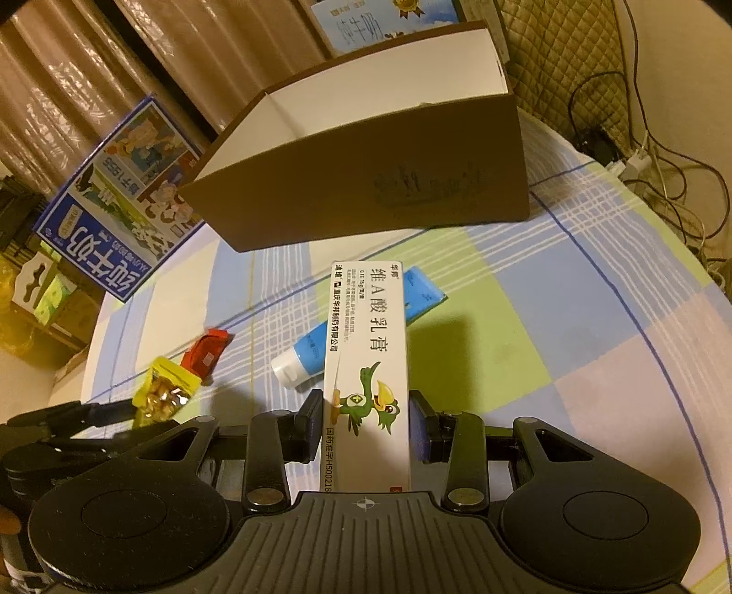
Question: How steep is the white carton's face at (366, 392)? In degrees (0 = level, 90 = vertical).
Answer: 21 deg

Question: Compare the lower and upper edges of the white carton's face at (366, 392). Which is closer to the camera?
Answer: lower

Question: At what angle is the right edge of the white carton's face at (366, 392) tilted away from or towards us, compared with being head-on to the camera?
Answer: towards by 2 deg

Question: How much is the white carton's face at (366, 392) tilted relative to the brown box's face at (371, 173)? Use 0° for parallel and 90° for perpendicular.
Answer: 85 deg

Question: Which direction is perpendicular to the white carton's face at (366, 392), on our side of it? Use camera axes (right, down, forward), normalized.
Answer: x=-0.03, y=-0.56, z=-0.83

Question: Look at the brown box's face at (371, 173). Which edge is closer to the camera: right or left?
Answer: right

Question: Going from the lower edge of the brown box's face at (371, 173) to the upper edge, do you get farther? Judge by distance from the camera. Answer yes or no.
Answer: no

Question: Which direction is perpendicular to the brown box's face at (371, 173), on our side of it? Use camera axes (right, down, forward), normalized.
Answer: x=-0.21, y=0.86, z=-0.46

